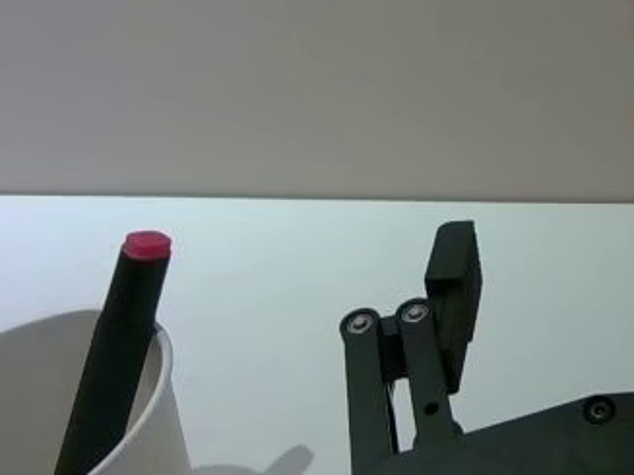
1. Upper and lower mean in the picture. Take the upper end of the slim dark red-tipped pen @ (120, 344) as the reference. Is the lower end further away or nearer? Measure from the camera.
Further away.
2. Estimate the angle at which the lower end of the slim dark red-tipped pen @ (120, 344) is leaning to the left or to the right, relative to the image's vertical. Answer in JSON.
{"direction": "left", "degrees": 17}
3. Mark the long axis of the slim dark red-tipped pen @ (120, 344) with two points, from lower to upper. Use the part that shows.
(80, 474) and (153, 231)
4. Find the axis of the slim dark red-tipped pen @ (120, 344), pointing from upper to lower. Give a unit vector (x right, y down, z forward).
(-0.21, 0.93, 0.29)
